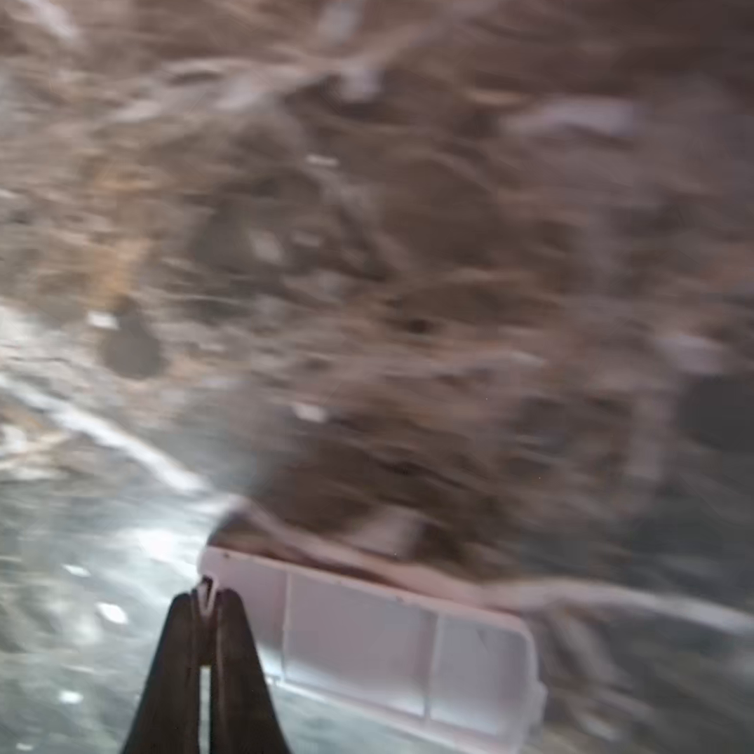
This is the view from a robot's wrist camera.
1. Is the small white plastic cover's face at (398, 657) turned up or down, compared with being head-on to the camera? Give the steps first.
Normal (right, down, forward): (0.04, 0.15, -0.99)
Result: Down
